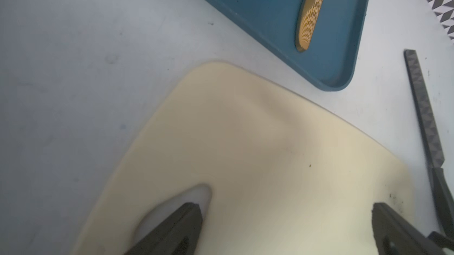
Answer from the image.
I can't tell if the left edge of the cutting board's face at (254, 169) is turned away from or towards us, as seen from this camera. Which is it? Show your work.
Normal (right, down, forward): x=0.36, y=-0.01, z=-0.93
Result: Towards us.
